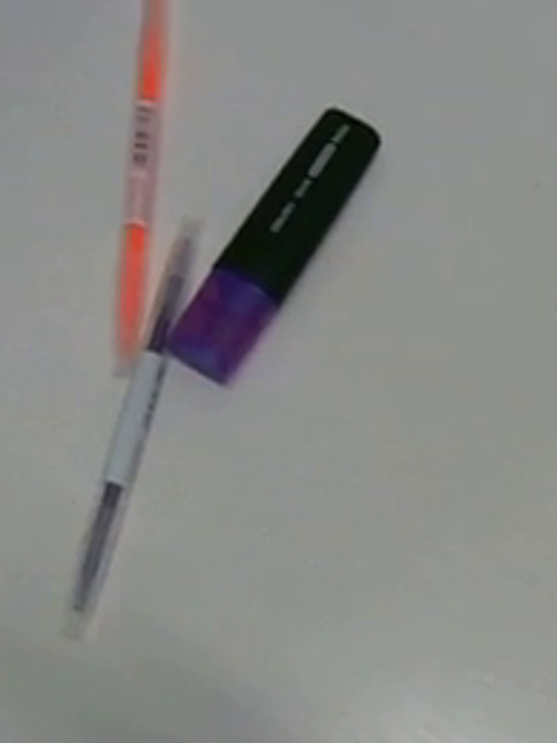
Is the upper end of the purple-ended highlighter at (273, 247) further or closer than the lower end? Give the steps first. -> Ends: upper (360, 118); lower (192, 368)
Axis, lower to upper (right, down, forward): [0.54, -0.79, 0.30]
Result: Further
